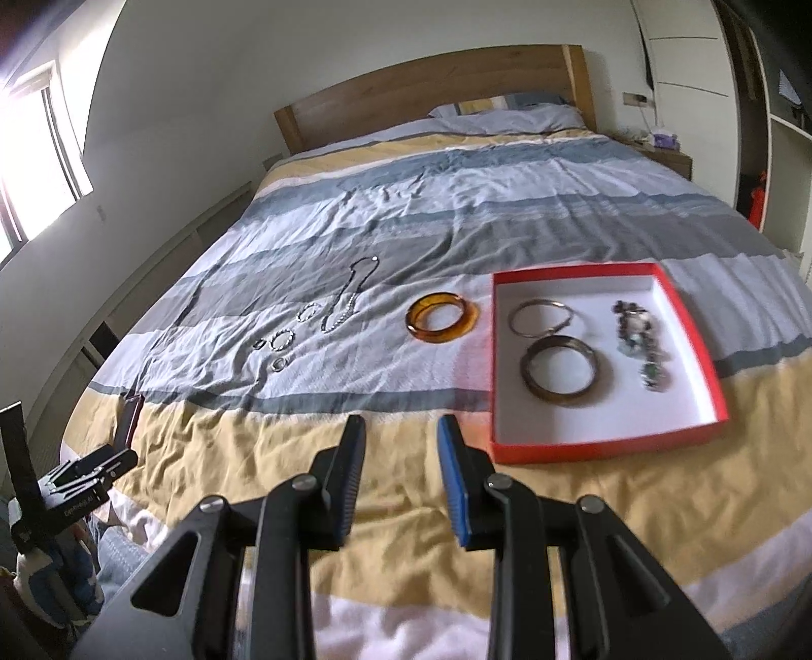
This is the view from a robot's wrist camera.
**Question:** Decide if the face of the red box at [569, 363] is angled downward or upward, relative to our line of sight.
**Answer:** Up

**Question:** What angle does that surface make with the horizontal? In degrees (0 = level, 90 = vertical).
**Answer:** 3°

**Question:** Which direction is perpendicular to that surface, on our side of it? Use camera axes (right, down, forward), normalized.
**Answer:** [-0.29, -0.69, -0.66]

